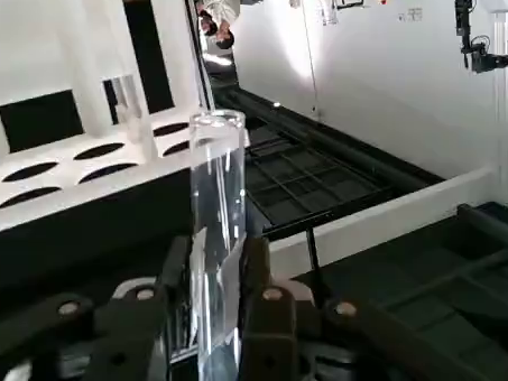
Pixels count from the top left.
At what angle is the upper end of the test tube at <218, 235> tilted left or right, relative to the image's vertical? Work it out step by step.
Ends: upper <220, 110>; lower <215, 380>
Result: 1° right

